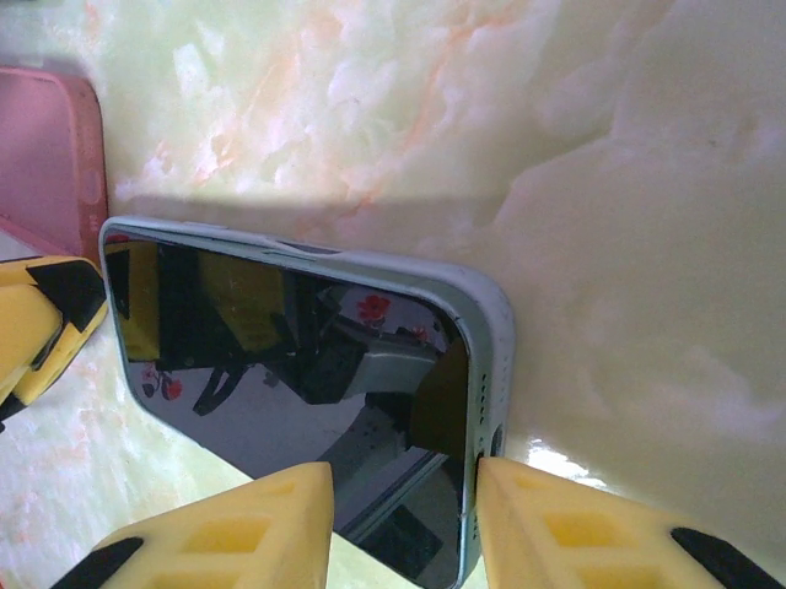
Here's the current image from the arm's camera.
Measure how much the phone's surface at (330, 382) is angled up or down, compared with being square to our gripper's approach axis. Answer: 10 deg up.
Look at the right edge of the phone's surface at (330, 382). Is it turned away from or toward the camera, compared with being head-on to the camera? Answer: Toward.
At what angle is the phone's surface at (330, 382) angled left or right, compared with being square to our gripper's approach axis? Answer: 35 deg left.
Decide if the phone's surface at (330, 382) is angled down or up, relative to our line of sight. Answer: Down.
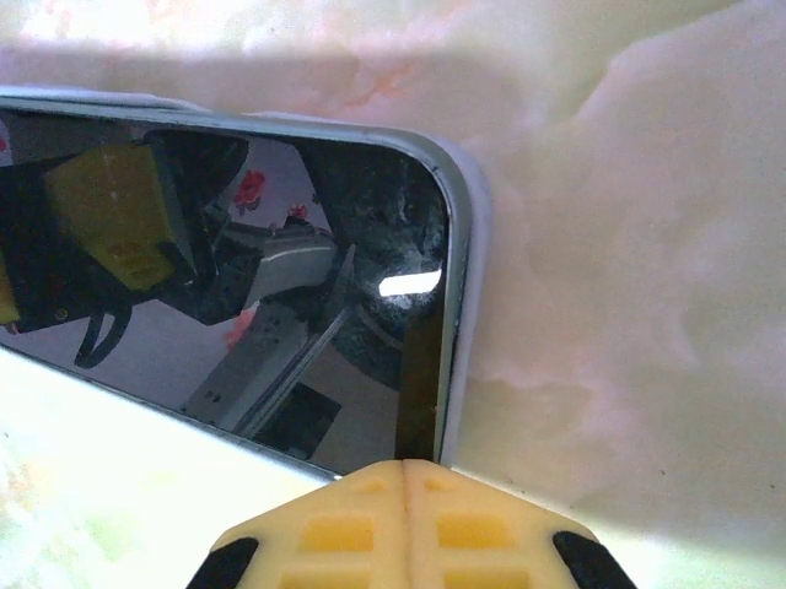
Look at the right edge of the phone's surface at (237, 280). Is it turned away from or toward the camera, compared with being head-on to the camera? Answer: Toward.
